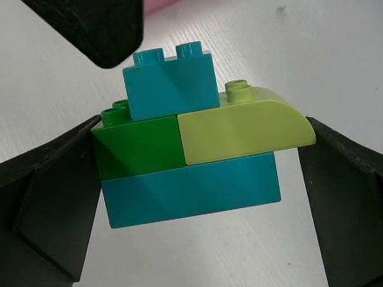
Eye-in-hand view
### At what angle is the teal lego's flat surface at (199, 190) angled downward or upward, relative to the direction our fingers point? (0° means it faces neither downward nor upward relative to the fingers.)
40° up

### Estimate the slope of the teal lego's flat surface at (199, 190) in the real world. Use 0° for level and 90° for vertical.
28°

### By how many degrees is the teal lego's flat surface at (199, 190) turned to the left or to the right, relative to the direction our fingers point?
3° right

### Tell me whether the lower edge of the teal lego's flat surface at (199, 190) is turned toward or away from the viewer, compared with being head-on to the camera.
away

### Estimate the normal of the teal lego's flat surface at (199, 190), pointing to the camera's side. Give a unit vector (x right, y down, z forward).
[-0.01, 0.35, -0.94]

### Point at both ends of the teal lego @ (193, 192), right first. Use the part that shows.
(278, 175) and (104, 208)

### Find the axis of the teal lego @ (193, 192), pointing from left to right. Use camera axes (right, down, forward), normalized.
[0.98, -0.19, -0.08]

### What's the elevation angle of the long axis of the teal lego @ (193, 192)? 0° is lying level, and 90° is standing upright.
9°

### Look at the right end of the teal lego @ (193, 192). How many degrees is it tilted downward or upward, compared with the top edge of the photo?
11° up

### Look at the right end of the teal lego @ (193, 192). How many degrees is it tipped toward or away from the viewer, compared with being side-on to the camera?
6° toward

